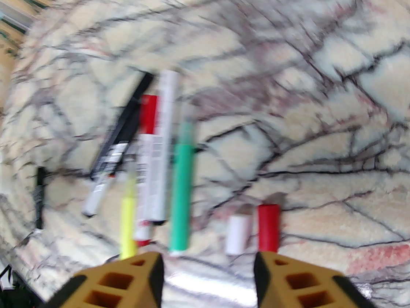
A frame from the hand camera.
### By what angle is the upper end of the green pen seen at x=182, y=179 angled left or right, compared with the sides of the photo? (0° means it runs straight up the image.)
Right by 4°

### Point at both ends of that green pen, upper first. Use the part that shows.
x=189, y=102 and x=178, y=254

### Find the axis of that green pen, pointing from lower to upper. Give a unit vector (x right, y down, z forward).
x=0.07, y=-0.99, z=0.12

